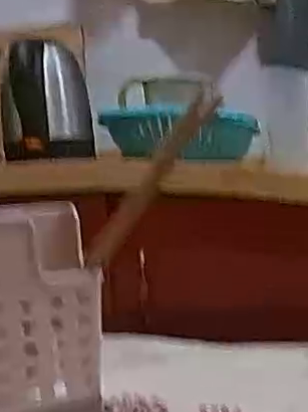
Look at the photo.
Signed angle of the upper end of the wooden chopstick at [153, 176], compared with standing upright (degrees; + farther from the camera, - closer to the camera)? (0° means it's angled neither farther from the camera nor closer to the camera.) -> -7
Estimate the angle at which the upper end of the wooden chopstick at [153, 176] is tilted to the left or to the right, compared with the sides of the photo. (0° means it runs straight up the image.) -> right by 34 degrees
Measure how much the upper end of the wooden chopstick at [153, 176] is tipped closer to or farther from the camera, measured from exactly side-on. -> closer by 6 degrees
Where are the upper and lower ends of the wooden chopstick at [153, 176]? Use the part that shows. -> [214, 86] and [92, 269]
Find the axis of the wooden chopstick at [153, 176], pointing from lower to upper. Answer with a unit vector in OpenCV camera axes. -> x=0.55, y=-0.83, z=-0.13
